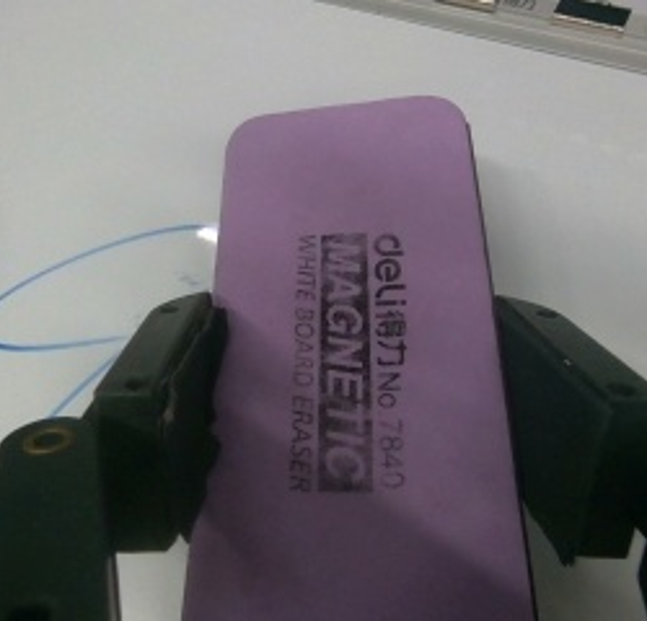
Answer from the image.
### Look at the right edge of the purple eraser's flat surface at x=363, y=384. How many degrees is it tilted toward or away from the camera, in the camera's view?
Toward the camera by 3 degrees

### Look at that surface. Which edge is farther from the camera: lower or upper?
The upper edge

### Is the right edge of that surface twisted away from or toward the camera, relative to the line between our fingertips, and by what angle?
Toward the camera by 10 degrees

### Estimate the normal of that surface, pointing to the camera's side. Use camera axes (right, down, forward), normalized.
[-0.11, -0.34, -0.93]

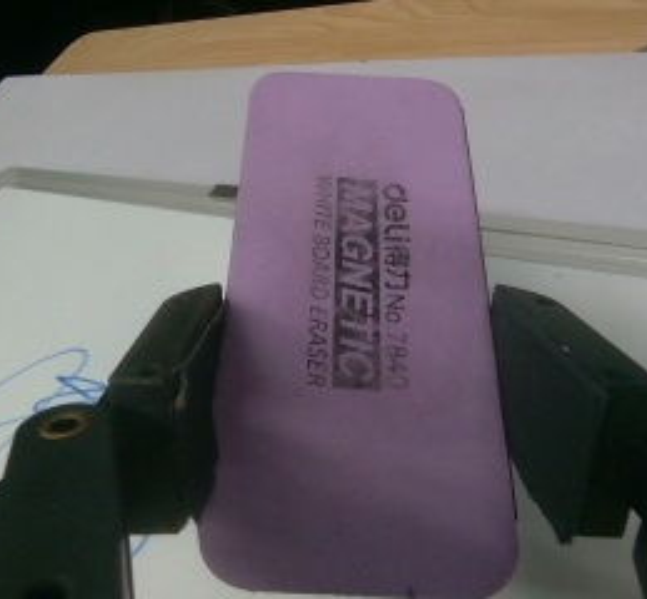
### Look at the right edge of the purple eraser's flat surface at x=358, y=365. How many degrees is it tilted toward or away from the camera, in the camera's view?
Away from the camera by 6 degrees

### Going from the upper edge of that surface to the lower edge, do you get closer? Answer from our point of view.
Yes

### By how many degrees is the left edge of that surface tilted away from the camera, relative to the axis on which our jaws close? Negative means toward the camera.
1

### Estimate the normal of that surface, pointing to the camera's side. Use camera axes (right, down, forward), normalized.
[0.03, -0.39, -0.92]

